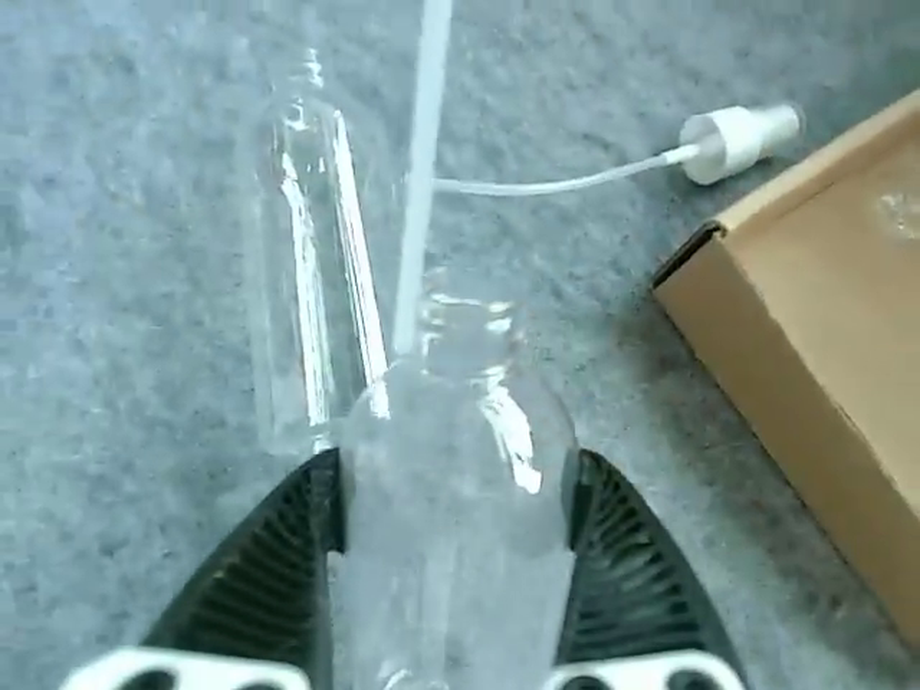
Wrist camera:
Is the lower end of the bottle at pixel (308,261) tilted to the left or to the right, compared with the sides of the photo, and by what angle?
3 degrees to the right.
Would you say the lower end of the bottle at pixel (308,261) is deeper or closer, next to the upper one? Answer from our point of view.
Closer.
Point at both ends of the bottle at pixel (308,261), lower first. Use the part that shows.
(318,456) and (297,48)
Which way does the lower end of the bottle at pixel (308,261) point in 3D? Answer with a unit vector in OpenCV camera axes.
[0.12, 0.94, -0.31]
